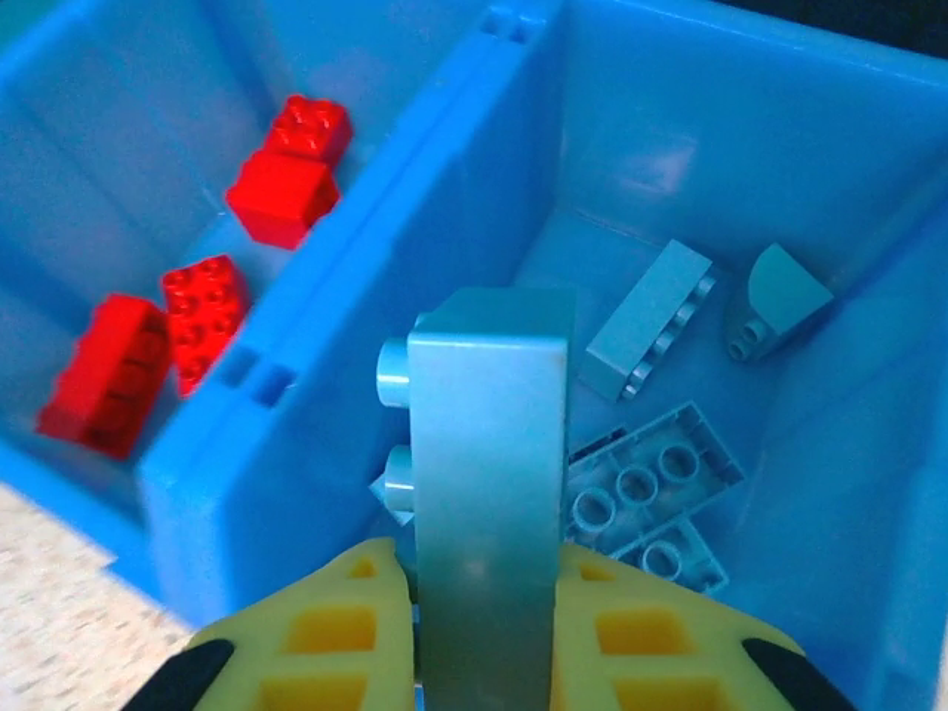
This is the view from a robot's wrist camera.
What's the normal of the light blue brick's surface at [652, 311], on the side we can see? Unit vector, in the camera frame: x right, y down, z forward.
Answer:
(-0.05, -0.40, -0.91)
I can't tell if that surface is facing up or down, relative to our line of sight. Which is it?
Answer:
up
